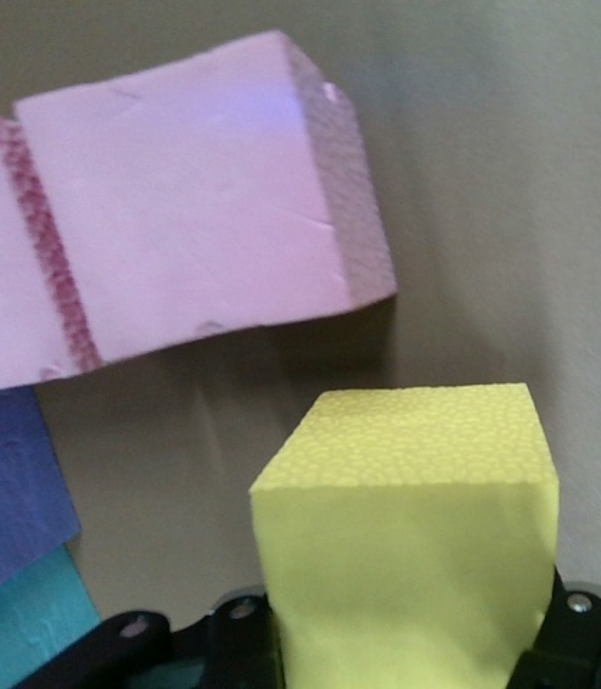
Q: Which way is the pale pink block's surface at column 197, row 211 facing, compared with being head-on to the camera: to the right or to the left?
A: left
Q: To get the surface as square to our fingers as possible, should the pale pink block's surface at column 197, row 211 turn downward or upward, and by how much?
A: turn it up by 2°
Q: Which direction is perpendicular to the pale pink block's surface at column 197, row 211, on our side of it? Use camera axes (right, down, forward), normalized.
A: x=-0.35, y=0.15, z=-0.93
